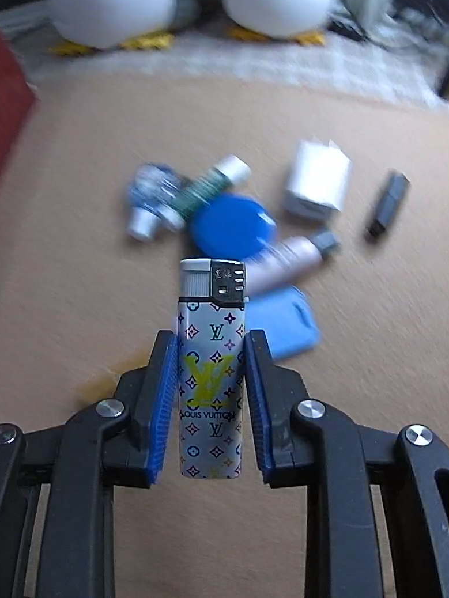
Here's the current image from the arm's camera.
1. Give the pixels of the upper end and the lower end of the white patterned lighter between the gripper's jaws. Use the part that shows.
(211, 258) and (211, 479)
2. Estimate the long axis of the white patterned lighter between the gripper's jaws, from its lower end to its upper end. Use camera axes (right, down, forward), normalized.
(0.00, -1.00, -0.05)
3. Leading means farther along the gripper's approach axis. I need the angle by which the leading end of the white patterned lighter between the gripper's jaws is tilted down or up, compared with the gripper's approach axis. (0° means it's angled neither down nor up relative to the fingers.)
up by 70°
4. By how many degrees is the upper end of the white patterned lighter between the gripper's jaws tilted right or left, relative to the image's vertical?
0°
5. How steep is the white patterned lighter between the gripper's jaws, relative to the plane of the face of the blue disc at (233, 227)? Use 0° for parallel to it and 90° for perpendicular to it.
21°
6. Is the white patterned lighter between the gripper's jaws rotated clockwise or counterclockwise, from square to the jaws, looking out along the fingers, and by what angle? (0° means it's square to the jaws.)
0°
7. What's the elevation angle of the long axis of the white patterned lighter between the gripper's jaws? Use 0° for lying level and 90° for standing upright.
22°
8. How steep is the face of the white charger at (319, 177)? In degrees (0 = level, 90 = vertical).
2°
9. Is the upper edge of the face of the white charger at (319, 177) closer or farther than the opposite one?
farther
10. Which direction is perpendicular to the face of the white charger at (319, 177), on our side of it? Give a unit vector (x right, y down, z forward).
(-0.04, -0.29, -0.95)
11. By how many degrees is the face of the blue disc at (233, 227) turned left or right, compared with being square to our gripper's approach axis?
left by 6°
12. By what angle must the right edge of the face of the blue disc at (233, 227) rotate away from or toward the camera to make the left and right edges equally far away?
turn it away from the camera by 1°
